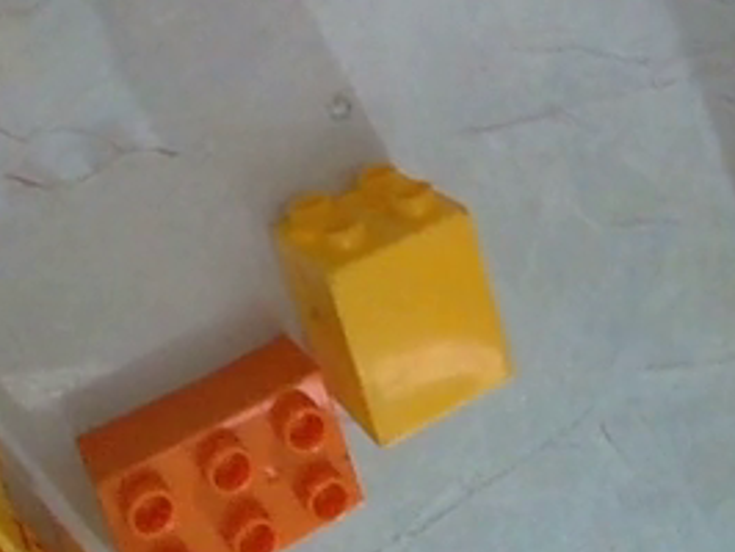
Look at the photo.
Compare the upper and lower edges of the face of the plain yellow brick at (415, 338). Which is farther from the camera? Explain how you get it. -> Normal (right, down, forward): [0.41, 0.31, -0.86]
Result: lower
